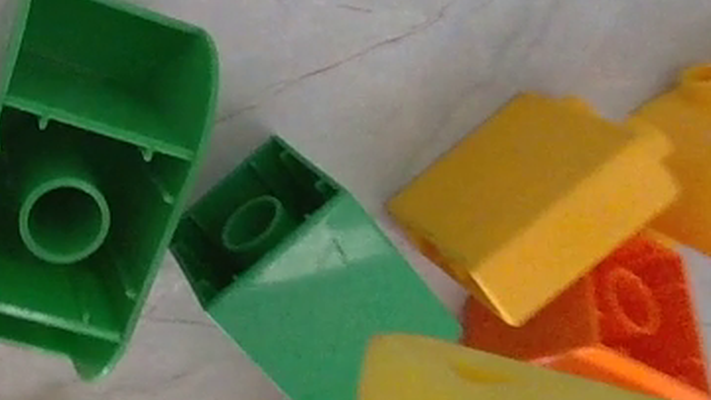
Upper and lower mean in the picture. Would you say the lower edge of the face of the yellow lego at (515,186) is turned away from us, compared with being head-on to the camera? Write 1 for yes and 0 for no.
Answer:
0
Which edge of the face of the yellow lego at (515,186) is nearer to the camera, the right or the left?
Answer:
The right edge
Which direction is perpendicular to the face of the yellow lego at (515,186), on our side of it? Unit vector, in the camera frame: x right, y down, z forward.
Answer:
x=-0.49, y=-0.66, z=-0.57
